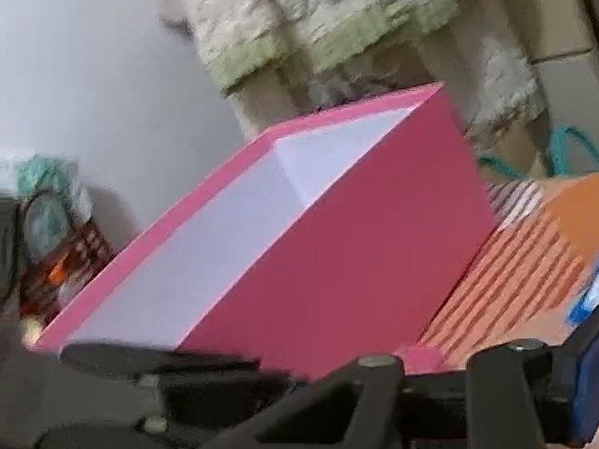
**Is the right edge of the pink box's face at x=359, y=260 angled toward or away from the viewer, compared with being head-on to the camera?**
Away from the viewer

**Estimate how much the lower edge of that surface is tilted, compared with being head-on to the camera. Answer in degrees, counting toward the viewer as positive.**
5

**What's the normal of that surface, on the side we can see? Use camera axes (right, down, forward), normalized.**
x=0.63, y=-0.09, z=-0.77

